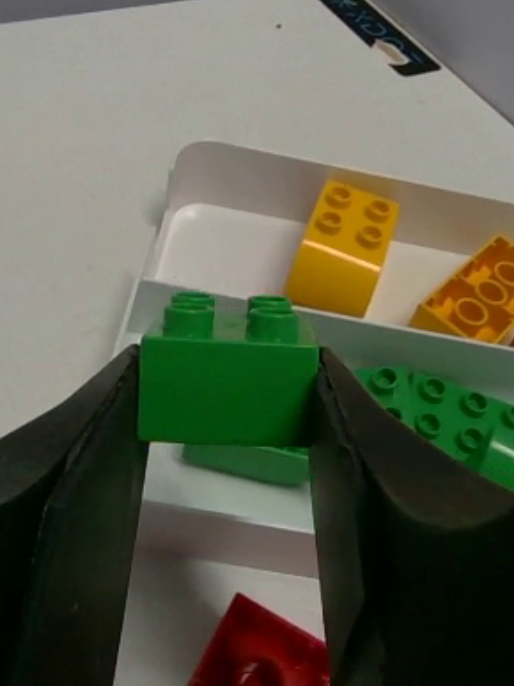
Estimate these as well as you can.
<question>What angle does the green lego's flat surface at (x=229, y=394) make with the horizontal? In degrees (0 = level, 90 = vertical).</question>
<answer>51°.</answer>
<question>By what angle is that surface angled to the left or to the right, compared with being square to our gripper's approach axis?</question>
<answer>1° to the right.</answer>
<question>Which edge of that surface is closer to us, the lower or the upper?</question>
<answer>The upper edge.</answer>
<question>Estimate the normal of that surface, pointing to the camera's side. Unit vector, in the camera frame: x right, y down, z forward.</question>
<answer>(0.01, 0.24, -0.97)</answer>
